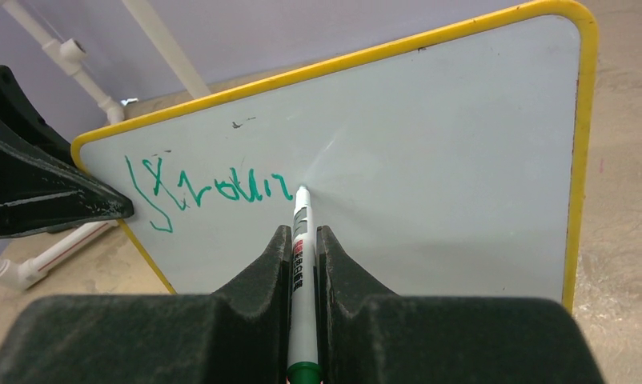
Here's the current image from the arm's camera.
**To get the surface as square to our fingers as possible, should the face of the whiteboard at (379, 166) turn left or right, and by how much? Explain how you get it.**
Normal (right, down, forward): (-0.21, 0.55, -0.81)
Fingers: (-0.03, -0.72, 0.70)
Result: turn it 14° right

